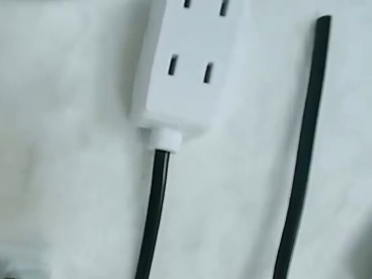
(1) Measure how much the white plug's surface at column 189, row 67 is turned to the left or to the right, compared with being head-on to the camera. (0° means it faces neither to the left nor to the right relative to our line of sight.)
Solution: 18° right.
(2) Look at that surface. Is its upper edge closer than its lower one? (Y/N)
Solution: N
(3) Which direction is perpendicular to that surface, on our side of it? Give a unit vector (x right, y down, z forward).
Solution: (0.30, -0.11, -0.95)
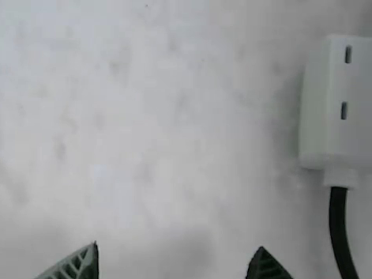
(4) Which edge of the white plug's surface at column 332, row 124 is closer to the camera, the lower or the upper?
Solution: Lower.
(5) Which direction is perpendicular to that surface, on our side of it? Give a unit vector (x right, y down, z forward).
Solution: (-0.02, -0.23, -0.97)
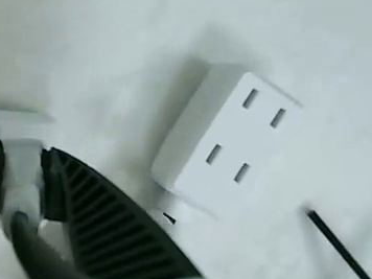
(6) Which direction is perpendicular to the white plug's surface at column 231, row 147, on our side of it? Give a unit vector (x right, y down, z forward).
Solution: (0.44, 0.21, -0.88)
